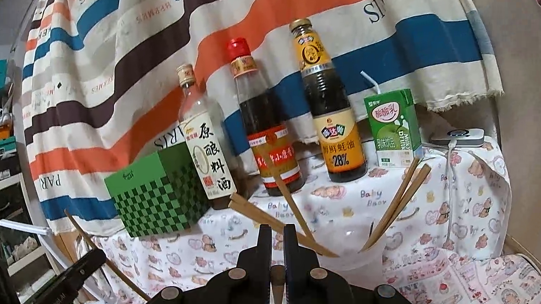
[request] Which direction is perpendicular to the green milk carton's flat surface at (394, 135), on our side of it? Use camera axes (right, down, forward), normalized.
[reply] [-0.82, 0.31, -0.47]
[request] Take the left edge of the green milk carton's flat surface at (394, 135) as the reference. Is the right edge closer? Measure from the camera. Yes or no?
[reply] Yes.
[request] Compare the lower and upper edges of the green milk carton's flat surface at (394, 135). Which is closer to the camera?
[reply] The upper edge.
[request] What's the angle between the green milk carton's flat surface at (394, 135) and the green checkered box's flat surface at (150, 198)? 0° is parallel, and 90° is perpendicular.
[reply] 49°.
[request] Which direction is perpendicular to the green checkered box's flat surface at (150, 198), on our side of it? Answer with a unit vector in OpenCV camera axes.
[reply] [-0.17, 0.22, -0.96]
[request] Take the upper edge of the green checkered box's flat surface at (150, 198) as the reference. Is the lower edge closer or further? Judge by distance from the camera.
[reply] Further.
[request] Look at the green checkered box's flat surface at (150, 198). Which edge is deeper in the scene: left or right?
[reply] The left edge.
